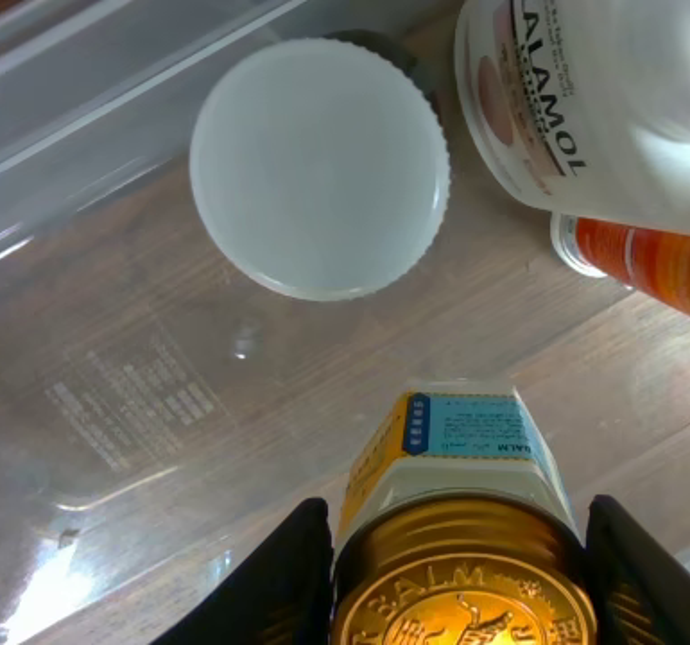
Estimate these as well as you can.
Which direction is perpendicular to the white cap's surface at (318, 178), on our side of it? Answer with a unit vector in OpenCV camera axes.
(-0.09, 0.29, -0.95)
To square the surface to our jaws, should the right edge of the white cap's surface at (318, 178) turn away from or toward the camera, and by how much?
Turn it toward the camera by 6°.
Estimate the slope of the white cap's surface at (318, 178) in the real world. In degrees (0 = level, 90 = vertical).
3°.
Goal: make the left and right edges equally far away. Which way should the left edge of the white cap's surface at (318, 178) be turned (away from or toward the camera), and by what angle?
Turn it toward the camera by 8°.
